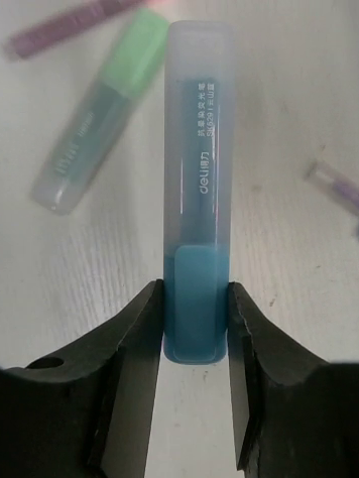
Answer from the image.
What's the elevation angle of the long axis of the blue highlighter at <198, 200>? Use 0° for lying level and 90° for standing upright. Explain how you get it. Ends: upper <198, 21>; lower <197, 364>
Axis, lower to upper (right, down, forward): (0.00, -1.00, -0.06)
Up: (-0.03, 0.01, -1.00)
Result: 3°
